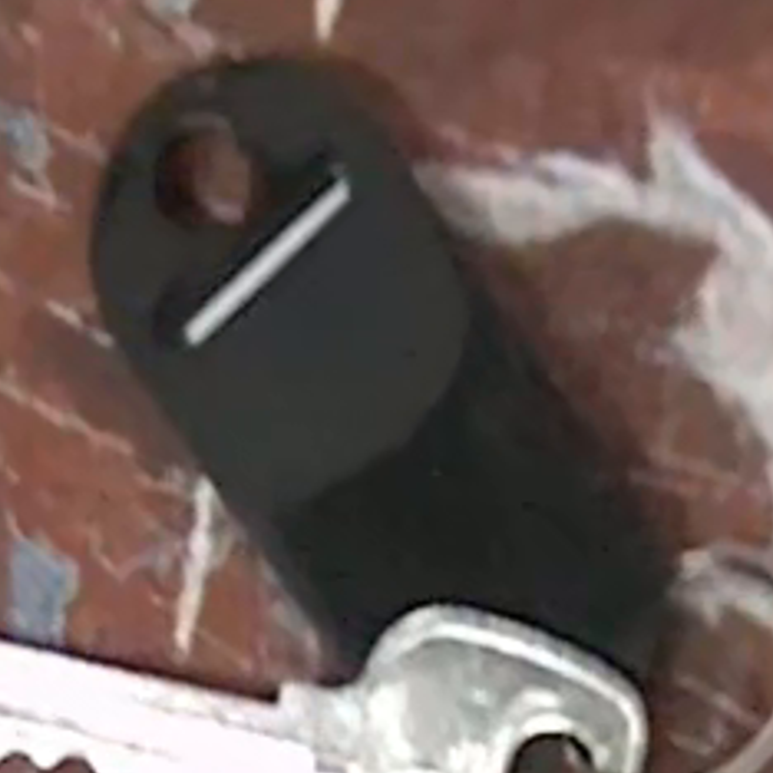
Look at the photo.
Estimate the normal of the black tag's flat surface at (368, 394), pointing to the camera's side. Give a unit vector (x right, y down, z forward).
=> (-0.20, -0.20, -0.96)
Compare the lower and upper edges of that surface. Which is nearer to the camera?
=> Lower
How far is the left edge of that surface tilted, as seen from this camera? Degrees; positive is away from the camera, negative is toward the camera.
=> 12
